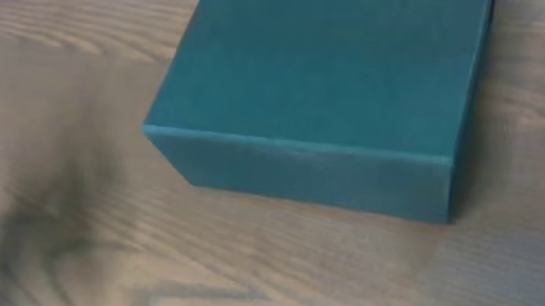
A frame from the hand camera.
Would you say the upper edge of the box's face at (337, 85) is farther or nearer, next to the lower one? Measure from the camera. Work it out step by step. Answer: Normal (right, down, forward): x=-0.30, y=-0.52, z=-0.80
Result: farther
